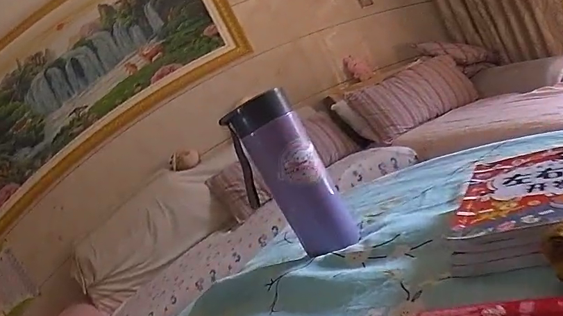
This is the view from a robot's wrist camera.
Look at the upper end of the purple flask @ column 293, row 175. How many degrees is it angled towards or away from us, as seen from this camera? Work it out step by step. Ends: upper column 250, row 98; lower column 338, row 253
Axis, lower to upper (right, down, forward): x=-0.50, y=-0.87, z=-0.01
Result: towards us by 4°
